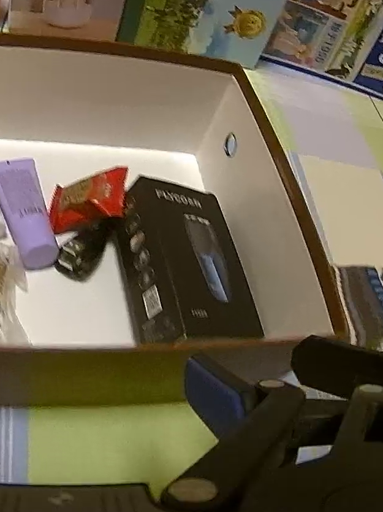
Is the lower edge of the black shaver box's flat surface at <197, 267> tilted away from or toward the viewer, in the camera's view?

toward

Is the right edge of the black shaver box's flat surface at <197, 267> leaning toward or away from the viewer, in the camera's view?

away

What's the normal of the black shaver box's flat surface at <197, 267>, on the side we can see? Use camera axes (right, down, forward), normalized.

(0.60, -0.51, -0.61)

